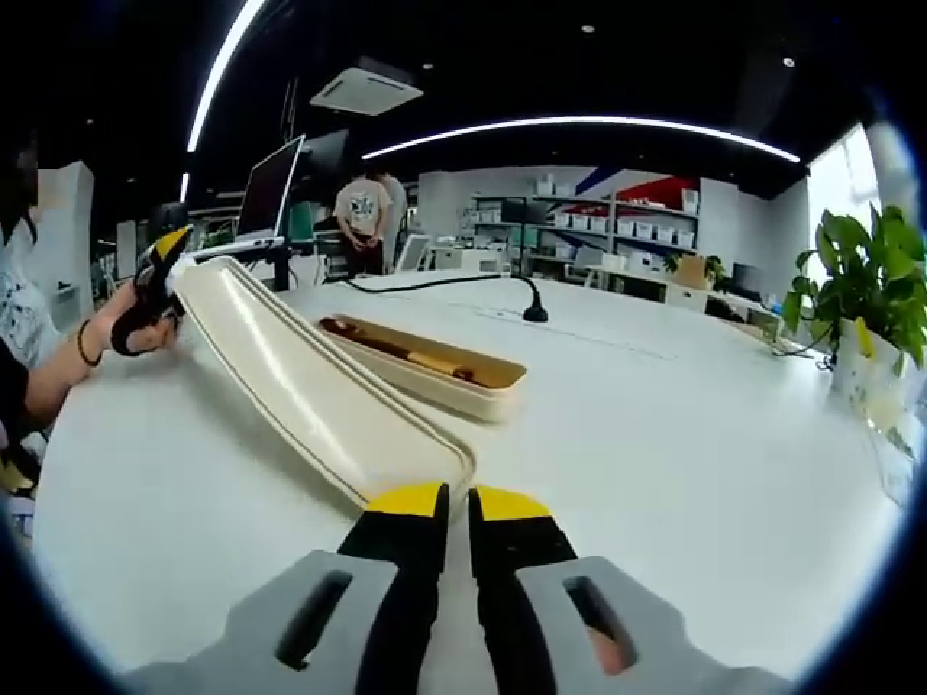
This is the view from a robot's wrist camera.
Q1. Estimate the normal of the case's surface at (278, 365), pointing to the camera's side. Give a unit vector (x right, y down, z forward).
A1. x=0.38, y=-0.67, z=-0.64

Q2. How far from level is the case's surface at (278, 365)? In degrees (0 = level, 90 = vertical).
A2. 31°

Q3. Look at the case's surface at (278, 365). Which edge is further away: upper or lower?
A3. upper

